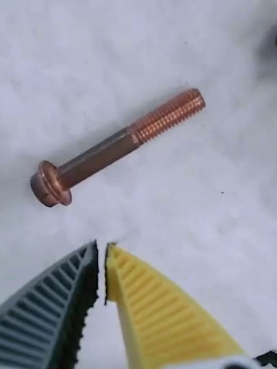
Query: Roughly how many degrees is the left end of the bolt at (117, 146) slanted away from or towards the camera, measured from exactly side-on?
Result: 7 degrees away from the camera
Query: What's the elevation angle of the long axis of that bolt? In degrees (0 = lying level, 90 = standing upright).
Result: 3 degrees
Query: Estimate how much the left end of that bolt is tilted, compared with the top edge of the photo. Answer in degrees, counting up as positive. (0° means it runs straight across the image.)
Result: -31
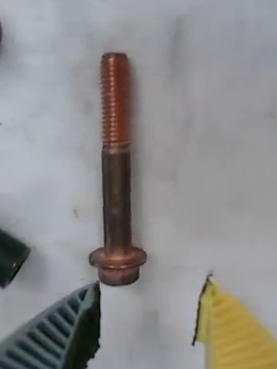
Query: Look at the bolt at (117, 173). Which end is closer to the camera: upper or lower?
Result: The upper end
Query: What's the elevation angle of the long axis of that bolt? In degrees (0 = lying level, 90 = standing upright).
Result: 1 degree
